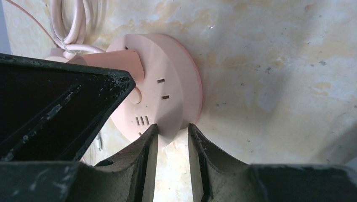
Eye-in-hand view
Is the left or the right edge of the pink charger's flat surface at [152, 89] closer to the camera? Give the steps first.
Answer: Normal (right, down, forward): [-0.56, 0.28, -0.78]
Result: right
